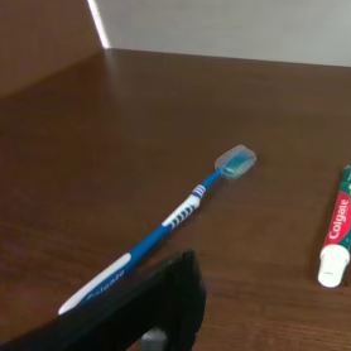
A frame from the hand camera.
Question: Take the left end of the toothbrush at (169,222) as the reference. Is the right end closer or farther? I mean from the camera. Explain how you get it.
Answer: Ends: right (248,147); left (65,318)
Axis, left to right (right, down, forward): x=0.62, y=-0.57, z=0.55
Result: Farther

